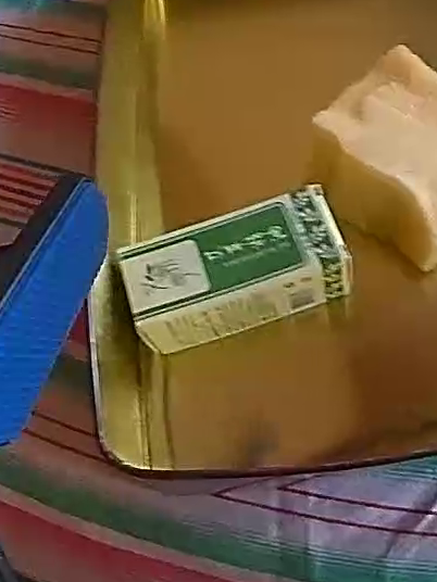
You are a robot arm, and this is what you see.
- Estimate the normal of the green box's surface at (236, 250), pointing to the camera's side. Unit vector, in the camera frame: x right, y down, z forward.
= [-0.19, -0.35, -0.92]
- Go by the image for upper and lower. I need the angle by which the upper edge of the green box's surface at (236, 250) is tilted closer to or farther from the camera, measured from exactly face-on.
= 24 degrees farther.
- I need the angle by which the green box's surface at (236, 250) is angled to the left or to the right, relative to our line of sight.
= 10 degrees left.
